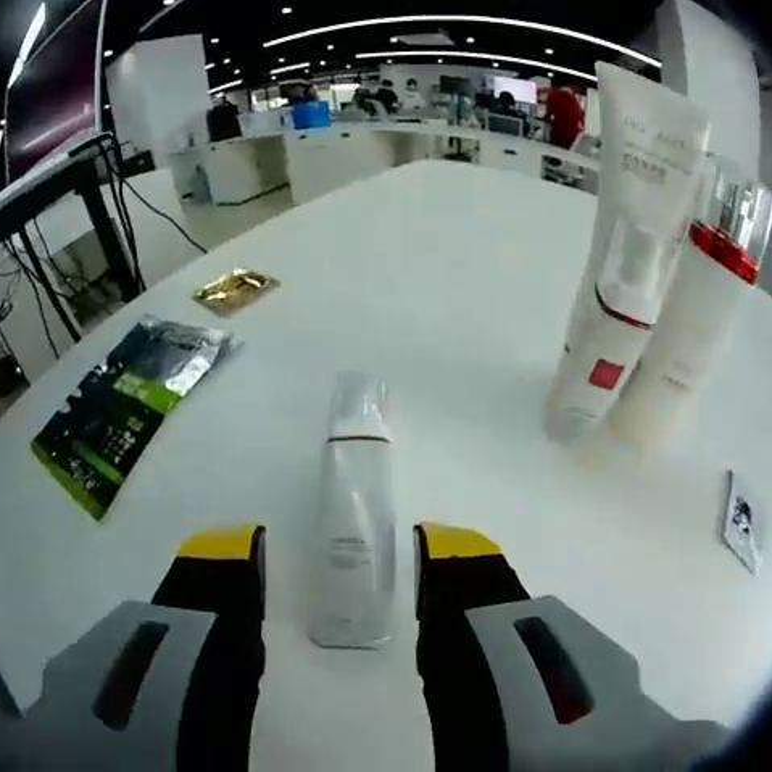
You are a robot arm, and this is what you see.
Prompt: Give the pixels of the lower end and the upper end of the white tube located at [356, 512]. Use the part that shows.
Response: [356, 648] and [354, 373]

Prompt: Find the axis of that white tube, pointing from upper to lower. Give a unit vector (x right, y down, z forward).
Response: (0.08, 0.72, -0.69)

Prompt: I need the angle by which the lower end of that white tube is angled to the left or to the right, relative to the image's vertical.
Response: 0°

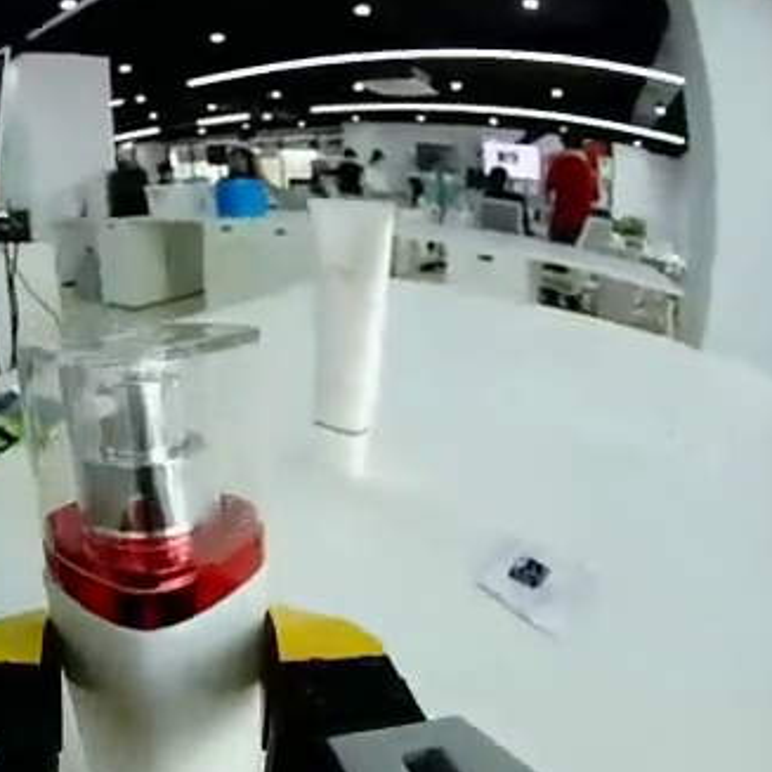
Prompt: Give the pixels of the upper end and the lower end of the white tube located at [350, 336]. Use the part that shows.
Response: [352, 200] and [338, 471]

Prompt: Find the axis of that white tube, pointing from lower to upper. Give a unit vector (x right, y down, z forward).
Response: (0.10, -0.94, -0.33)

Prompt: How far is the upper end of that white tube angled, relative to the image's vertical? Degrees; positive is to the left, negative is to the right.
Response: -3

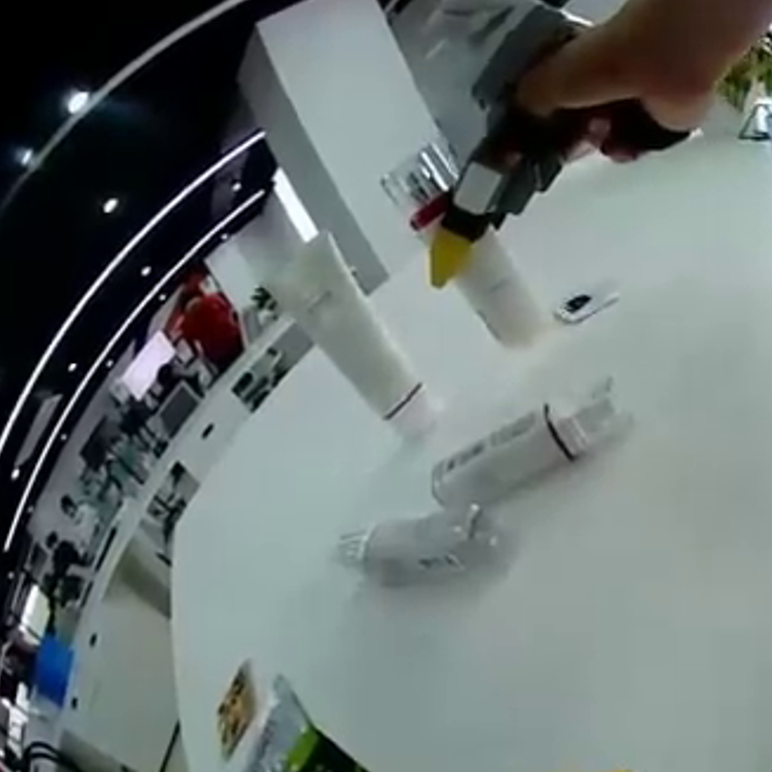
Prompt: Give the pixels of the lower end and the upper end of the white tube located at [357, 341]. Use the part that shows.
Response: [423, 432] and [298, 249]

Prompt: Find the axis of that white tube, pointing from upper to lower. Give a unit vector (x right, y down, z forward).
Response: (0.60, 0.76, 0.26)

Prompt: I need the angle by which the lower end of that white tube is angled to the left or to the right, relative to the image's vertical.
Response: to the right by 35°

